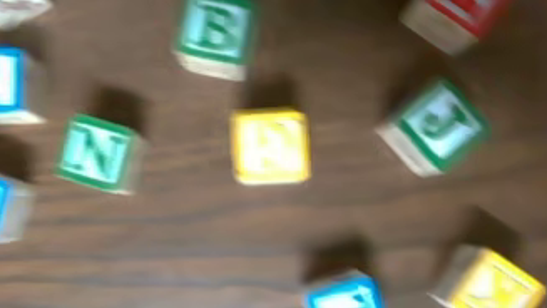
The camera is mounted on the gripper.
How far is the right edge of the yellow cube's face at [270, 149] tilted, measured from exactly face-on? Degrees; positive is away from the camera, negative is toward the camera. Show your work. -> Normal (right, down, forward): (0.05, -0.10, -0.99)
Result: 3
